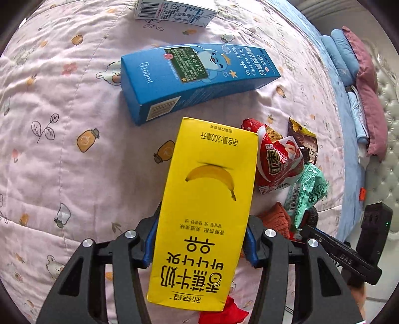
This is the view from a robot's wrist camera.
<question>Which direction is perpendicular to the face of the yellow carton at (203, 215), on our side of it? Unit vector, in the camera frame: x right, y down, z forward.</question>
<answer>x=0.05, y=-0.20, z=-0.98</answer>
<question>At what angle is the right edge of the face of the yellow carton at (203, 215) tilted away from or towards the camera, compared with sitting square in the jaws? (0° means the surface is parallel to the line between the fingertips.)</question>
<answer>Away from the camera by 2°.</answer>
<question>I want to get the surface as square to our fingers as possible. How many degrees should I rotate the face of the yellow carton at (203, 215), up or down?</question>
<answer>Turn it down by 25°.</answer>
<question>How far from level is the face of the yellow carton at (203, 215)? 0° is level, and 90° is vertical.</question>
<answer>22°.</answer>
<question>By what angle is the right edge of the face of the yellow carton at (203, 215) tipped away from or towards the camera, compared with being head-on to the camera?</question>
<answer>Away from the camera by 4°.</answer>
